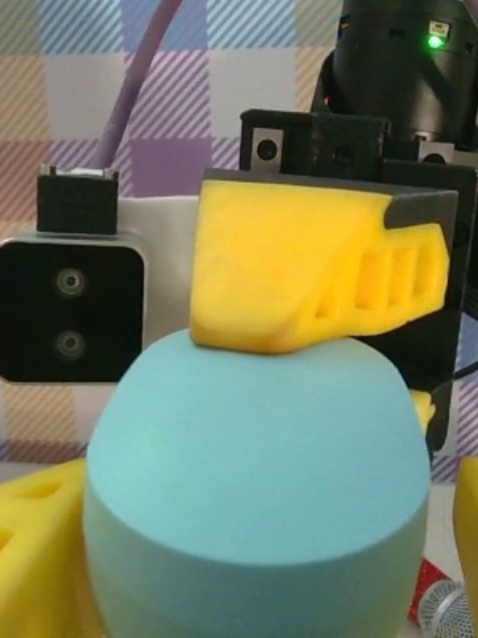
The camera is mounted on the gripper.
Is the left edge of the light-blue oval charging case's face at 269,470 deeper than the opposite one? nope
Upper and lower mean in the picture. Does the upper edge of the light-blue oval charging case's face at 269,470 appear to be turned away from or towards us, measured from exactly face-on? away from us
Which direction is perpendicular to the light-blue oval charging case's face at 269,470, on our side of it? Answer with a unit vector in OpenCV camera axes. [0.10, -0.88, -0.47]
